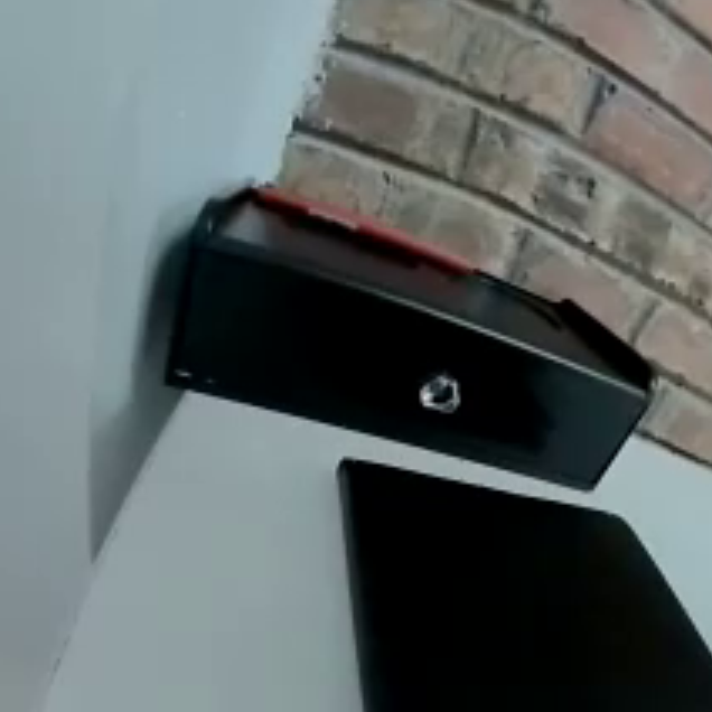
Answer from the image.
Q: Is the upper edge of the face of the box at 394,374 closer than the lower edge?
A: Yes.
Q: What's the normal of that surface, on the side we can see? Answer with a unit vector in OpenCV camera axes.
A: x=0.06, y=0.34, z=-0.94
